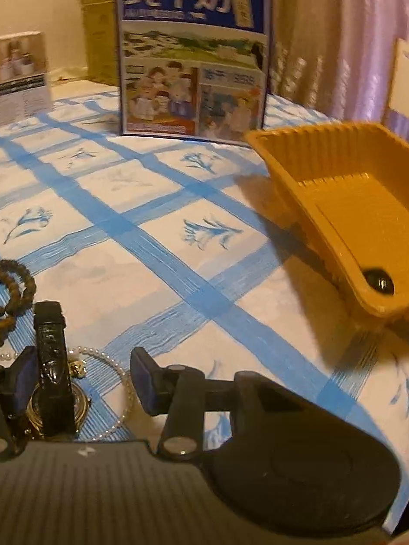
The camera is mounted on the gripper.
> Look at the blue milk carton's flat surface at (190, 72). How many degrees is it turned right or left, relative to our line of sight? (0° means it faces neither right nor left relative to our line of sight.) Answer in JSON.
{"direction": "right", "degrees": 4}
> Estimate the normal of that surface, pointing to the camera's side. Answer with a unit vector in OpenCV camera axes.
(0.06, 0.65, -0.76)
